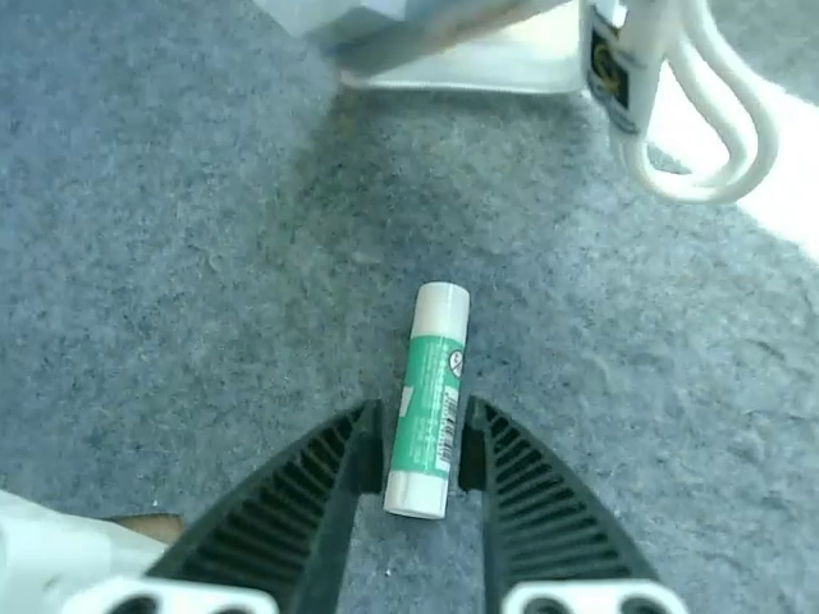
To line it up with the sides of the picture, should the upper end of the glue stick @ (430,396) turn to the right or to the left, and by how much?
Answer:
turn it left by 6°
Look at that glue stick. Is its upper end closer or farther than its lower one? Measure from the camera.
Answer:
farther
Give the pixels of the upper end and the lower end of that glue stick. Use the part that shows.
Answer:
(443,282) and (416,517)
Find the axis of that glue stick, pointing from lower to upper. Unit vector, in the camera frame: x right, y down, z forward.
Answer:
[0.13, -0.89, 0.43]
